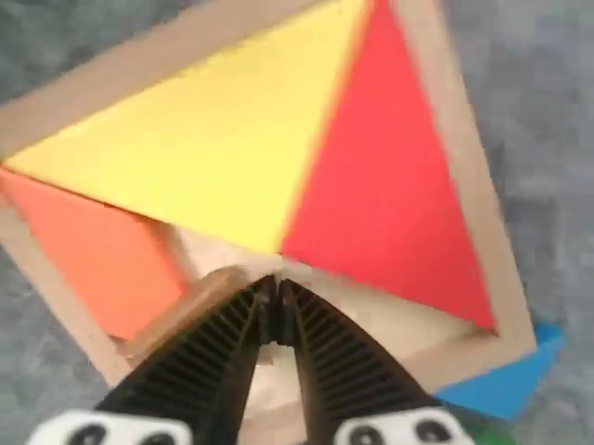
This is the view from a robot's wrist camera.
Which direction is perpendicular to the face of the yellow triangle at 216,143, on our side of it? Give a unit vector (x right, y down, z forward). (0.04, 0.31, -0.95)
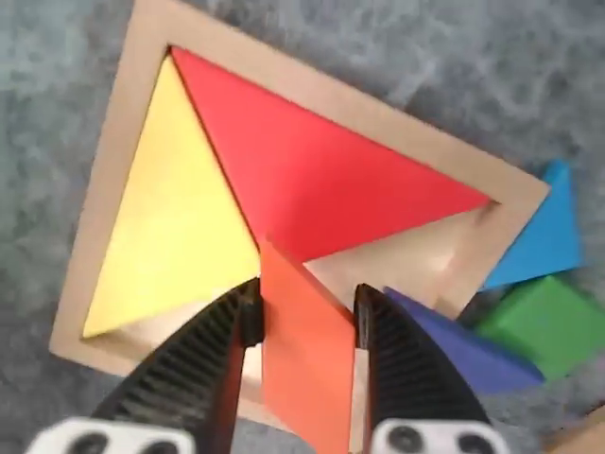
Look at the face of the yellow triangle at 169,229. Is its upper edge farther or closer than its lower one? Closer.
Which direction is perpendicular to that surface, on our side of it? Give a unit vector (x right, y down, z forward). (-0.06, 0.40, -0.91)
